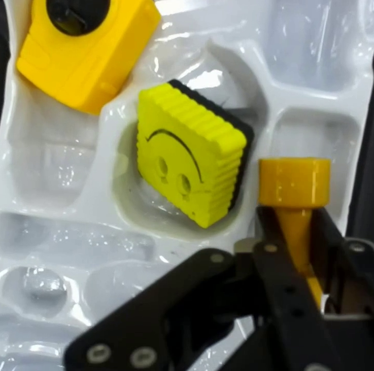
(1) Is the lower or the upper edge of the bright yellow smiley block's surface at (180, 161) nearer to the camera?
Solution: The upper edge.
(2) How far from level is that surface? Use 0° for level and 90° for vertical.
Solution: 41 degrees.
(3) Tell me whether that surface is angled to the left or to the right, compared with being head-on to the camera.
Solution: To the left.
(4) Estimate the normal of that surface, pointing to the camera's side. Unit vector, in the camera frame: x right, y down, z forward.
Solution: x=-0.63, y=0.38, z=-0.67
